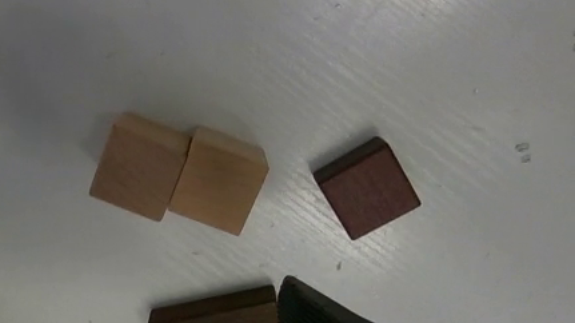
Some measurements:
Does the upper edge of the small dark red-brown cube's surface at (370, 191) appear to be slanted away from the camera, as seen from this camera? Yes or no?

no

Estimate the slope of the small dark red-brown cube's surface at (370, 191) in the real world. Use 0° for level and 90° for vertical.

2°

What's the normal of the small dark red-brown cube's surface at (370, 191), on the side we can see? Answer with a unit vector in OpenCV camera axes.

(0.09, 0.27, -0.96)

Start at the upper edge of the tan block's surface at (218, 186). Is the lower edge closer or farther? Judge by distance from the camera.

farther

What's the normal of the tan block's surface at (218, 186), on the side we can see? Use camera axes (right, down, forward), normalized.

(0.10, 0.23, -0.97)

